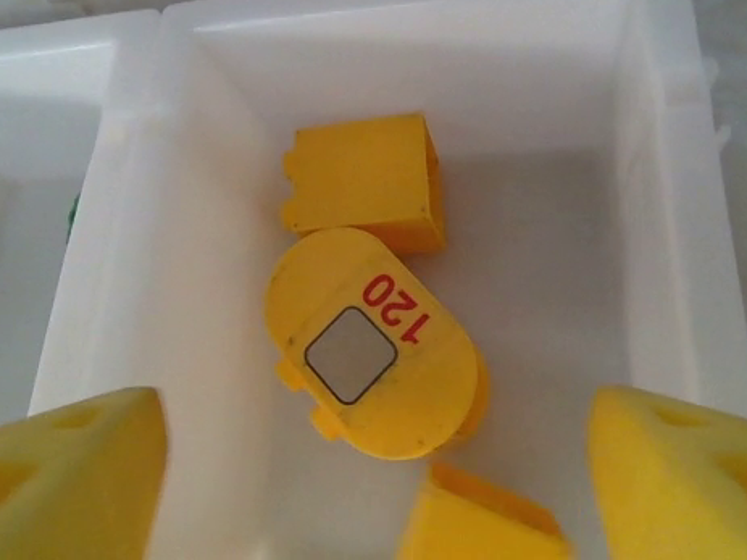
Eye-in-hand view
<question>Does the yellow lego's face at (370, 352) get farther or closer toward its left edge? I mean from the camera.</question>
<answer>Farther.</answer>
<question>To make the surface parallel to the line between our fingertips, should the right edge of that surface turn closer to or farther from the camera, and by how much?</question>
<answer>Turn it 14 degrees farther from the camera.</answer>
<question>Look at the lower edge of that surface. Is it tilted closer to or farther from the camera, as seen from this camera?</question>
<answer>Closer.</answer>
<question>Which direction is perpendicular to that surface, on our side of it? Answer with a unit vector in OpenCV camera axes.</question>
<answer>[-0.24, -0.25, -0.94]</answer>
